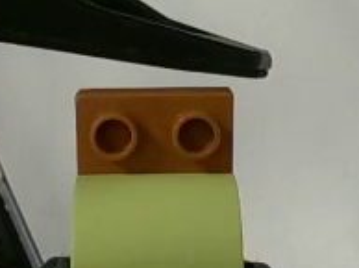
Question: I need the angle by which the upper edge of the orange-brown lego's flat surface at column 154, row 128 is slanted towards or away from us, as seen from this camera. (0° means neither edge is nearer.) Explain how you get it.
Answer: Normal (right, down, forward): (0.05, 0.10, -0.99)
Result: Towards by 5 degrees.

